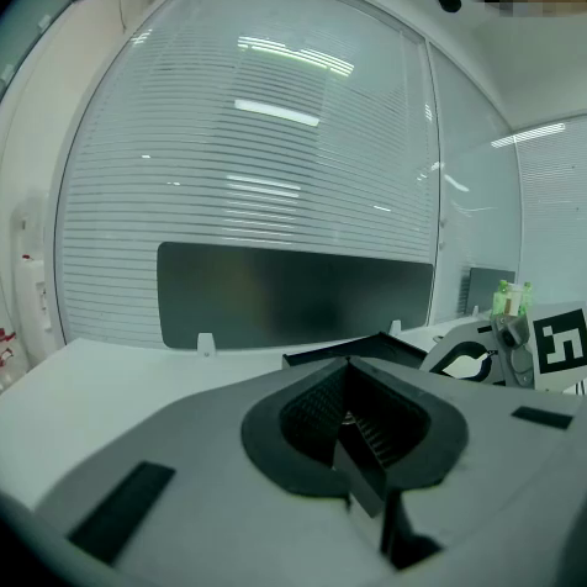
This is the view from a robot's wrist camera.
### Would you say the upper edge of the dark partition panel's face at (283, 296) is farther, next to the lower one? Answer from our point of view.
No.

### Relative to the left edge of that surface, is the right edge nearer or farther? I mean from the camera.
Farther.

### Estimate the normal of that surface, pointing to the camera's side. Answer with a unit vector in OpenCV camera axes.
[0.19, 0.24, -0.95]

